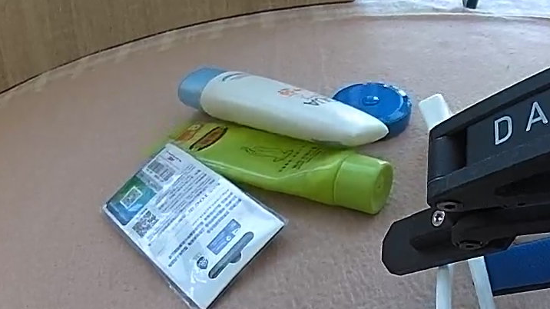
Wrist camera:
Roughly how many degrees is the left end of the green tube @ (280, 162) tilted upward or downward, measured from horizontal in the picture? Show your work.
Ends: left (172, 133); right (388, 196)
Result: 16 degrees up.
